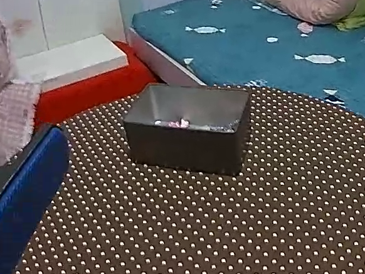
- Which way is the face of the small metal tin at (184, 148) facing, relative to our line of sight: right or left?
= Left
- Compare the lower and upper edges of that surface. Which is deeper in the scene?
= Lower
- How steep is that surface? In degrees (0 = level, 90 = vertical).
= 89°
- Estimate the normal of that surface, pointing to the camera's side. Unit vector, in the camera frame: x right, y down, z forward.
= x=-0.31, y=0.59, z=-0.74
